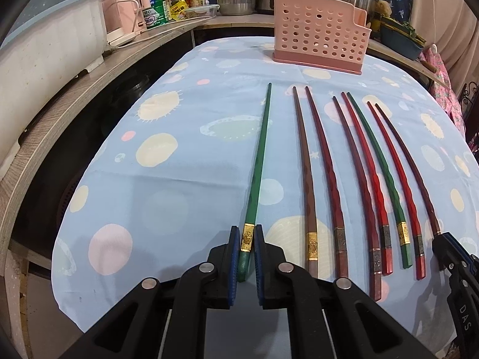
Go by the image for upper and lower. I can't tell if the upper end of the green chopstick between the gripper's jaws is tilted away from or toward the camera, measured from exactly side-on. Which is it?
Away.
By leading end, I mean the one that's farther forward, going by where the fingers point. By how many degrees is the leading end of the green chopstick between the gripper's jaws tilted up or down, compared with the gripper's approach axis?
41° up.
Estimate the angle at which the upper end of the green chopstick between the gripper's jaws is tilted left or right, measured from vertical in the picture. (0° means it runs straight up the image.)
9° right.
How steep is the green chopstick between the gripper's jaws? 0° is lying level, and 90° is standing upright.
0°.
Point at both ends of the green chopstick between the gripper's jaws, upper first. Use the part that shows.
(270, 82) and (239, 281)
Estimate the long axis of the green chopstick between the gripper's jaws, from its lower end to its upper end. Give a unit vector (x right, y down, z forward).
[0.18, -0.82, 0.55]
